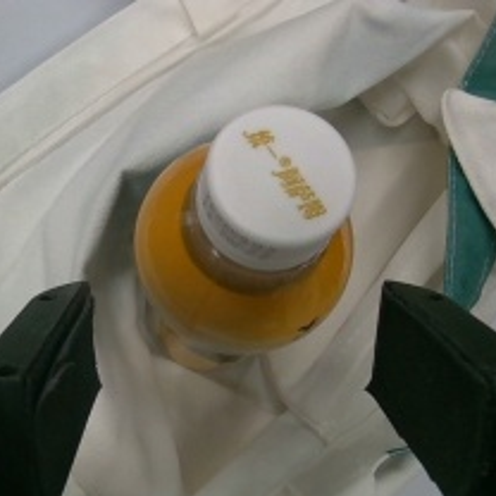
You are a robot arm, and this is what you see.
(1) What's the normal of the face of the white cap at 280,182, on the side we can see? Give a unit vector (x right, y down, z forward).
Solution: (0.16, -0.25, -0.95)
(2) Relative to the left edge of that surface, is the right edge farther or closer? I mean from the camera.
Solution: Farther
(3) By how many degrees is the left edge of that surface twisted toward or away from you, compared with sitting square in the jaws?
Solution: 2 deg toward
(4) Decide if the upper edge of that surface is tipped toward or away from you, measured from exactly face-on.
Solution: Away
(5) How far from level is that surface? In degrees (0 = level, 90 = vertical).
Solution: 6 deg
